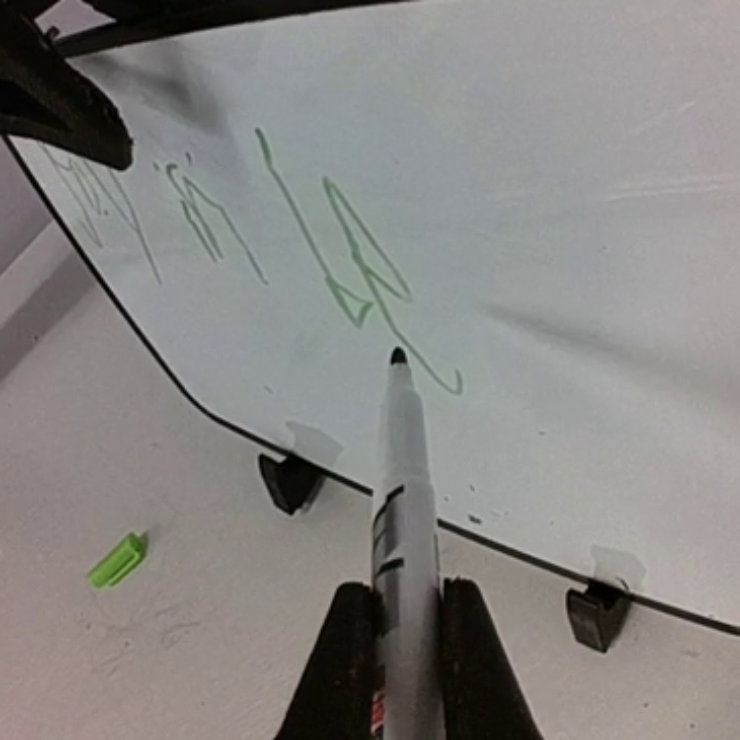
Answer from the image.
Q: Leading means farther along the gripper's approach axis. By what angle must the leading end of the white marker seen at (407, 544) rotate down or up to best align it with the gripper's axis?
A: Turn it 1° down
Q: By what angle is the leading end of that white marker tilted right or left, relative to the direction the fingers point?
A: 2° left
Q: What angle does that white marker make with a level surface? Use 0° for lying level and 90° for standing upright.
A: 20°
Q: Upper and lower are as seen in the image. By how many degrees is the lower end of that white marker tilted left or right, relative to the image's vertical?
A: 2° right
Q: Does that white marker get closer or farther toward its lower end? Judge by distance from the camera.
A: Closer
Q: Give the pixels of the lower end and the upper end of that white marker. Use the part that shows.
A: (414, 739) and (400, 349)
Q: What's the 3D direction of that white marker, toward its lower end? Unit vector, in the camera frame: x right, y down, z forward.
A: x=-0.02, y=0.61, z=-0.79
